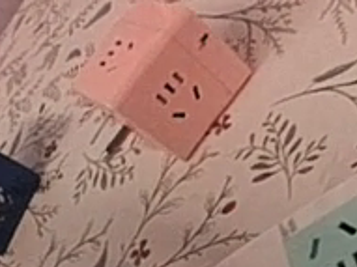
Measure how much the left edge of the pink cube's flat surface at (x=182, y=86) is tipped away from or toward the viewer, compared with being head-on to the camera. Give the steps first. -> Normal (right, down, forward): x=0.47, y=0.26, z=-0.84
Result: 29 degrees toward the viewer.
